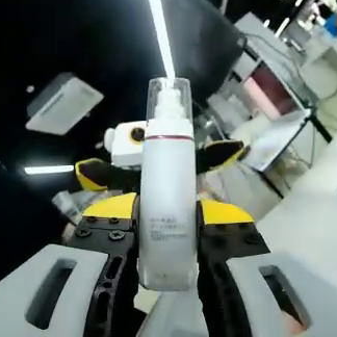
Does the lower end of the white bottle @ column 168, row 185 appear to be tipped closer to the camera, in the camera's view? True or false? true
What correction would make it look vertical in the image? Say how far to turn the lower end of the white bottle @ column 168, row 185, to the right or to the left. turn it 1 degree right
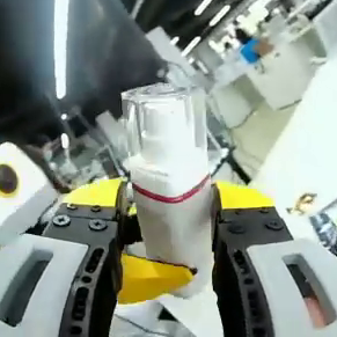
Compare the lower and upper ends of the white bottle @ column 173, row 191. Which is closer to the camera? upper
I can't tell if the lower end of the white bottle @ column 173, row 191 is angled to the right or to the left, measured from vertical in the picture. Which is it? right
